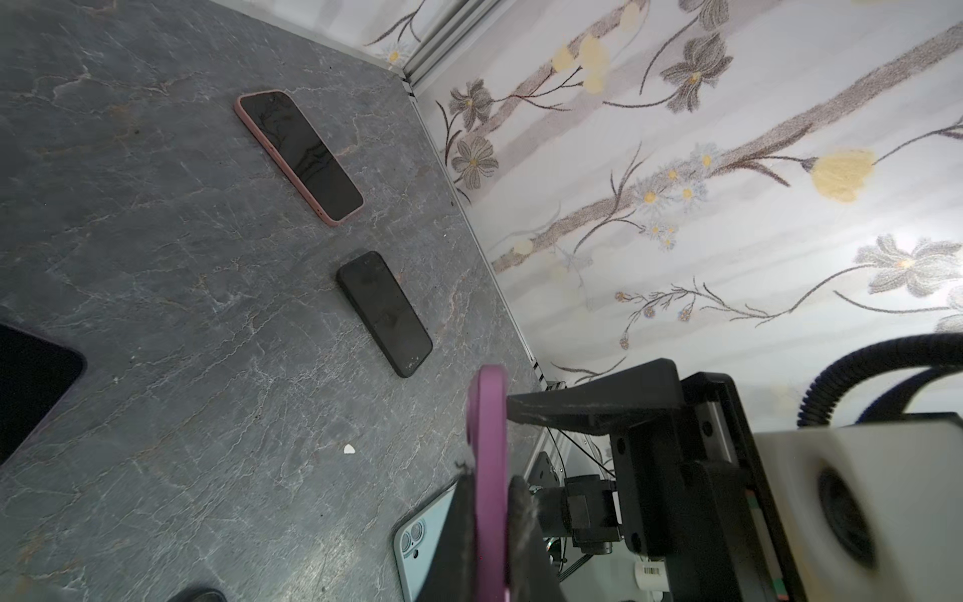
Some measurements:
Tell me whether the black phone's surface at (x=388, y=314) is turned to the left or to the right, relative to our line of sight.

right

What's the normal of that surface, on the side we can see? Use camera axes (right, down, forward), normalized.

[0.79, -0.31, -0.53]

